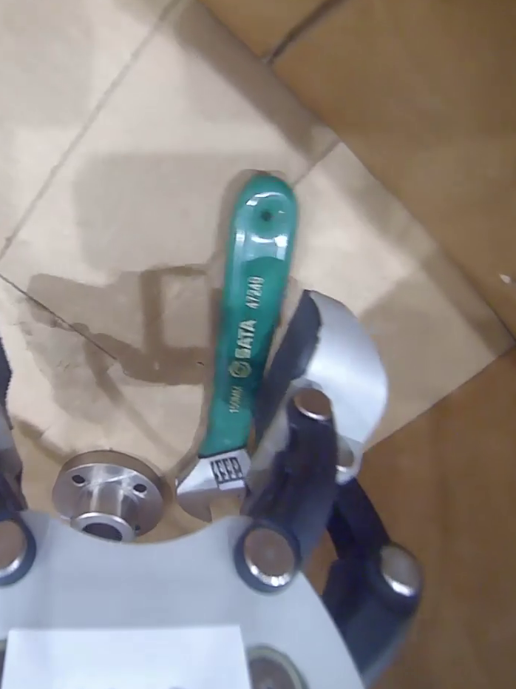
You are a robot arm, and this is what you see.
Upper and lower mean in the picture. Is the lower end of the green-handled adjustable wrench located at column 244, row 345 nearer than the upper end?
Nope.
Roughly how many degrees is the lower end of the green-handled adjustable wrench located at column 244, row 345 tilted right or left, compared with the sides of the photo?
10 degrees left.
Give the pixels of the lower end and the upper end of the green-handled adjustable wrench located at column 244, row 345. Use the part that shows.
column 210, row 522 and column 272, row 174
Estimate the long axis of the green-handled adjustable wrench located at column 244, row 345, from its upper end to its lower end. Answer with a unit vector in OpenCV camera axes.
(-0.18, 0.87, 0.46)
